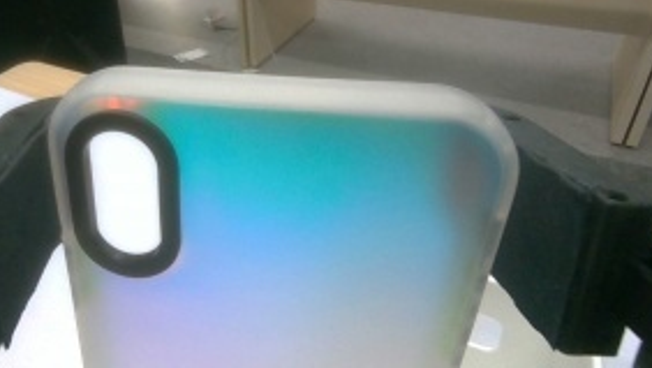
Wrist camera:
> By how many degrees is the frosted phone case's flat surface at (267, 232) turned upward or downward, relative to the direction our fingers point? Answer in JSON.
{"direction": "down", "degrees": 3}
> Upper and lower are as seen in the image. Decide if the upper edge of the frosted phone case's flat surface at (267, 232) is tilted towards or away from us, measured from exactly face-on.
Towards
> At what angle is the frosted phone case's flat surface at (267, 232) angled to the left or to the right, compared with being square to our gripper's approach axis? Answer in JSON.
{"direction": "left", "degrees": 4}
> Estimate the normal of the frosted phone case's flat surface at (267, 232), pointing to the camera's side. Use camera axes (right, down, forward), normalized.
(0.13, 0.52, -0.85)
